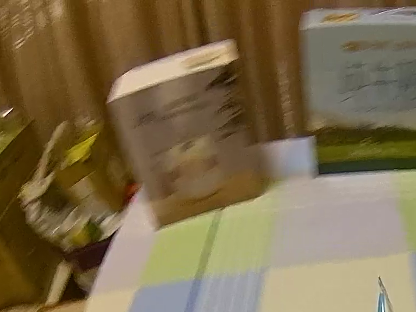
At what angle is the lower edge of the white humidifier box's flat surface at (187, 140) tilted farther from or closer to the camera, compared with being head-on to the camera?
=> Farther by 23 degrees
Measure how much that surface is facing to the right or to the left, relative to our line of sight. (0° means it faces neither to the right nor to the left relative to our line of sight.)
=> 0 degrees
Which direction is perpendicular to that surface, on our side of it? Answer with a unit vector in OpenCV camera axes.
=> x=0.05, y=0.43, z=-0.90
